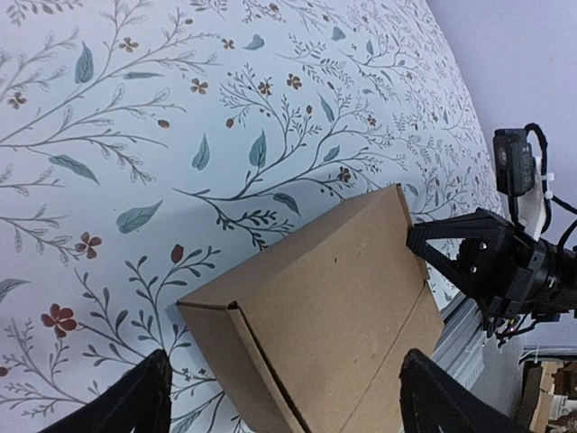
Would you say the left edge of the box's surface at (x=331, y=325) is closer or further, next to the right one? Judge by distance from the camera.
closer
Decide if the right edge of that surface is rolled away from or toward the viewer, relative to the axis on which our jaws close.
away from the viewer
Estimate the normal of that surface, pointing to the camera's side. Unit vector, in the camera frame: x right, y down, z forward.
[0.68, -0.26, -0.68]
